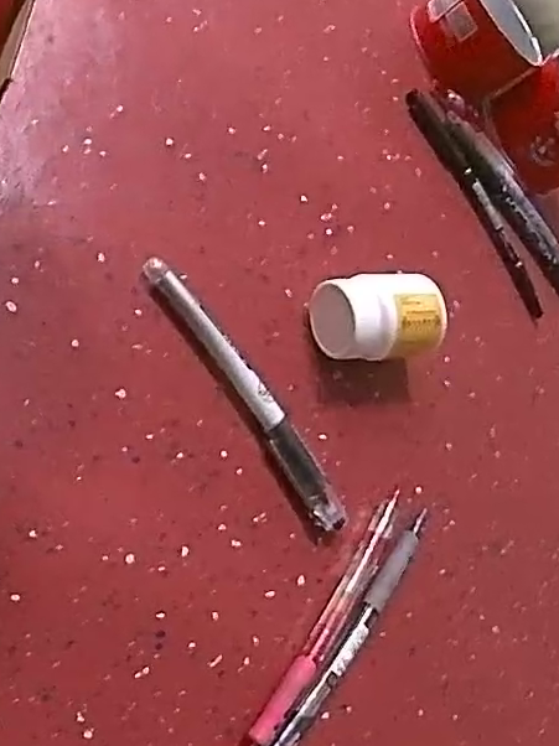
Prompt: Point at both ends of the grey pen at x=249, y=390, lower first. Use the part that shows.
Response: x=338, y=529 and x=148, y=260

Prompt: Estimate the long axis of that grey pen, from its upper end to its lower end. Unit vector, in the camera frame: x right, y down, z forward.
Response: (0.59, 0.78, 0.23)

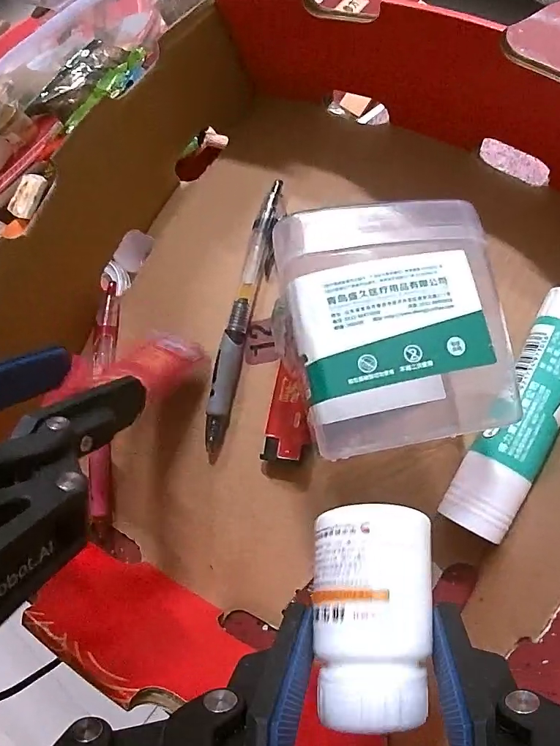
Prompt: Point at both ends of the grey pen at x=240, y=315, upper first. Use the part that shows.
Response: x=281, y=180 and x=210, y=455

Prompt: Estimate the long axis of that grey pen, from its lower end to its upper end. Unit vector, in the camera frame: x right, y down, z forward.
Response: (0.19, -0.96, 0.20)

